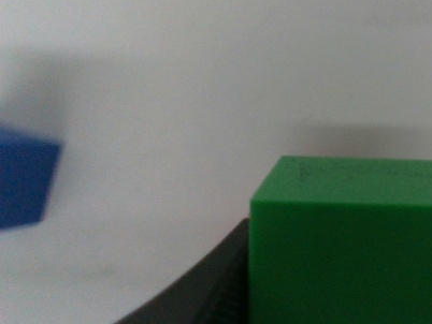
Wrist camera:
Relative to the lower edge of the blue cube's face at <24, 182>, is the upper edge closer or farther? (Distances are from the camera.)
Closer.
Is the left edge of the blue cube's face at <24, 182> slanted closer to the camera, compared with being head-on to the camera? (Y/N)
Y
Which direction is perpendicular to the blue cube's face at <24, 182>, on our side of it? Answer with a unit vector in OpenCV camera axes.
(0.92, 0.24, -0.32)
